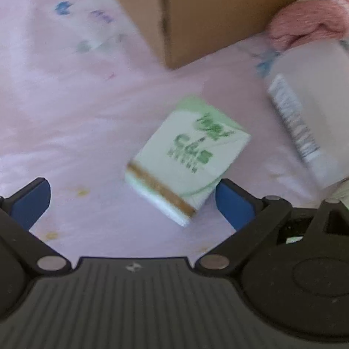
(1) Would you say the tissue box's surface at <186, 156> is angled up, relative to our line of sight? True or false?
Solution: True
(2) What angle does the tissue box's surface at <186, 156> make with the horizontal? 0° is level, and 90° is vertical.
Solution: 4 deg
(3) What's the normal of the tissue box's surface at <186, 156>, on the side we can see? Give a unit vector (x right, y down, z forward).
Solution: (-0.01, -0.21, -0.98)
